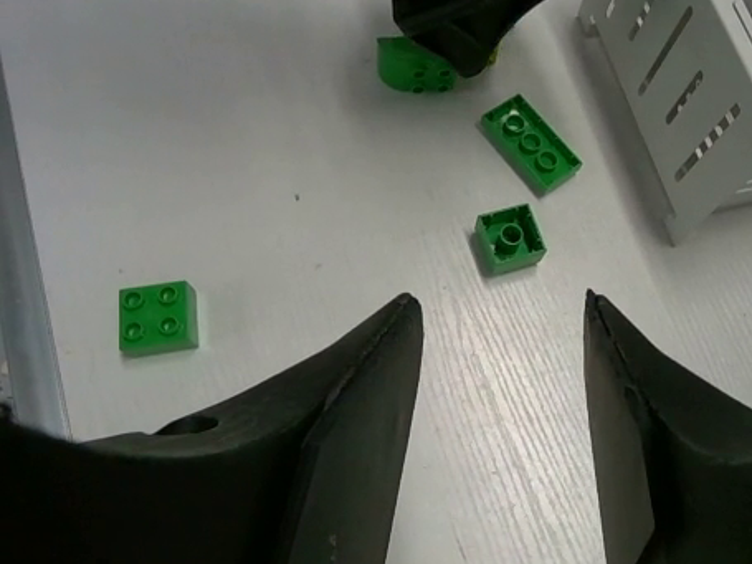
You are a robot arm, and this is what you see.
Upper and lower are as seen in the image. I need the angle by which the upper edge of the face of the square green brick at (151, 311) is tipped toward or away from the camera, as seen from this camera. 15° away from the camera.
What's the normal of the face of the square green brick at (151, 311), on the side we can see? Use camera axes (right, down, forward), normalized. [-0.04, -0.28, -0.96]
